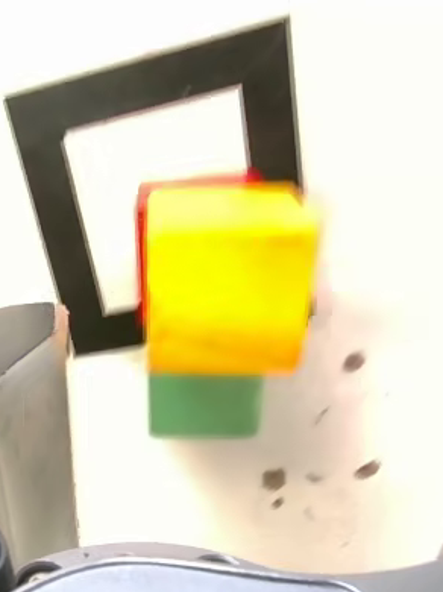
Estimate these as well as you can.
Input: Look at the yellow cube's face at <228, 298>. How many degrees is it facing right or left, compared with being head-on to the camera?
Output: 7° right
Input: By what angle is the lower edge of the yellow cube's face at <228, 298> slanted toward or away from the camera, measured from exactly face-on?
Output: 21° away
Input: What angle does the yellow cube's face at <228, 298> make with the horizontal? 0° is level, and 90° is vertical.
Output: 1°
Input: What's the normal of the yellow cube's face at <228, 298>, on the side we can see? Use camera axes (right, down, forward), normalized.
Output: x=0.10, y=0.35, z=-0.93
